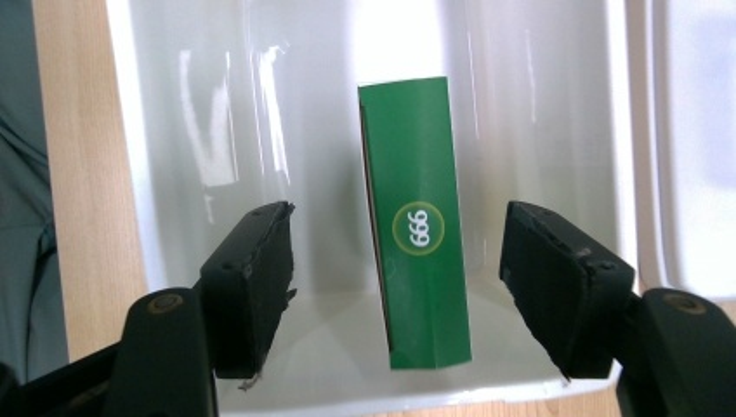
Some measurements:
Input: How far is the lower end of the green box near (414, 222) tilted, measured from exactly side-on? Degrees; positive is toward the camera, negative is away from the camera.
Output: -7
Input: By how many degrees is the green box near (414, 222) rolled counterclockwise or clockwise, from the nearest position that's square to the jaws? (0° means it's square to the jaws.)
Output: counterclockwise by 5 deg
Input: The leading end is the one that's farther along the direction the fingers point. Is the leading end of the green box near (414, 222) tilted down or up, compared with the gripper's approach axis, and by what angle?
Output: up by 75 deg
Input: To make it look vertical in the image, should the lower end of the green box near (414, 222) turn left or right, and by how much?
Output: turn it left by 4 deg
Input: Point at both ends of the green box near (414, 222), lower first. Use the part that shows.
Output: (424, 367) and (403, 81)
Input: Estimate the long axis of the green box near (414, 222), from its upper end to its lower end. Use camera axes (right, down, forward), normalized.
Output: (0.08, 1.00, 0.06)
